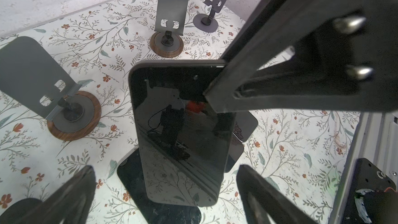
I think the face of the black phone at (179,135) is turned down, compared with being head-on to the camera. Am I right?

yes

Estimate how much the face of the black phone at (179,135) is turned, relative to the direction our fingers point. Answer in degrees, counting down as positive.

1

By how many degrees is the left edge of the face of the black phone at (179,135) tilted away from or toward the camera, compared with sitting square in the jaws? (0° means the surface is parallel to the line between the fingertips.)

7 degrees away

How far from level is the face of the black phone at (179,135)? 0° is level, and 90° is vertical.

60 degrees

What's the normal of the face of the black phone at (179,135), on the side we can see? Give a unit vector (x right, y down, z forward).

(0.06, 0.58, -0.81)

